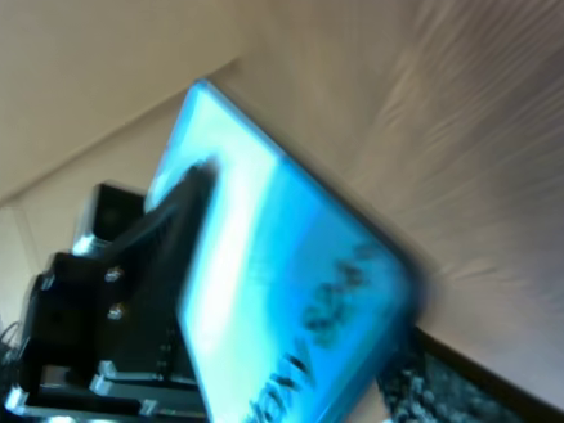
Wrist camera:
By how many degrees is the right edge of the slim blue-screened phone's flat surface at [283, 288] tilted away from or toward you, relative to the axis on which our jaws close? Toward by 60°
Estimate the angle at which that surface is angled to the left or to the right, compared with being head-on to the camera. Left by 51°
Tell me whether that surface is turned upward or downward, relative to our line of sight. Up
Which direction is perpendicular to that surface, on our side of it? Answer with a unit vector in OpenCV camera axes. (-0.77, -0.22, -0.59)
